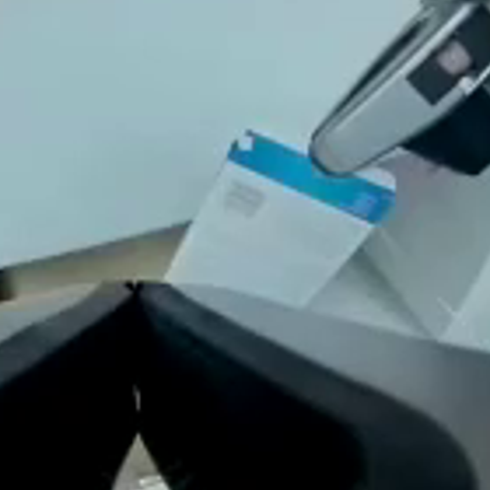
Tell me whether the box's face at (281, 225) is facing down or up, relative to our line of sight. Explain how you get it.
Normal (right, down, forward): [-0.19, 0.65, -0.74]
Result: Down.

